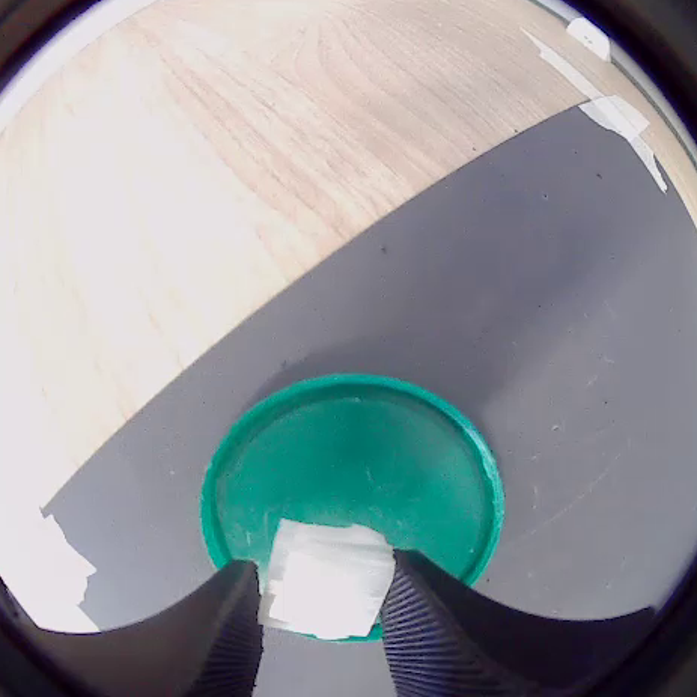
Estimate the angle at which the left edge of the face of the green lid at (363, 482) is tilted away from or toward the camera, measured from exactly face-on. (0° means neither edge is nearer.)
2 deg toward
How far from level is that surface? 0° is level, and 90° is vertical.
1 deg
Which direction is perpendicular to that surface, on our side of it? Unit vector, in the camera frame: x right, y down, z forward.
(-0.01, -0.10, -0.99)
